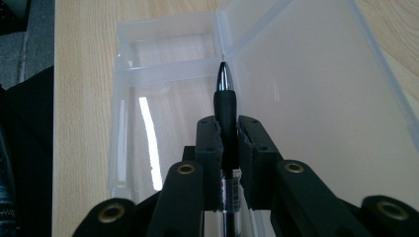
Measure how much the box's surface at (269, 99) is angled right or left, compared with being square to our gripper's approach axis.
Left by 3°
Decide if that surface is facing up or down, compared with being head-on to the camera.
Up
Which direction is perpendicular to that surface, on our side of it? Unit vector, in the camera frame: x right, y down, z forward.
(-0.04, -0.37, -0.93)
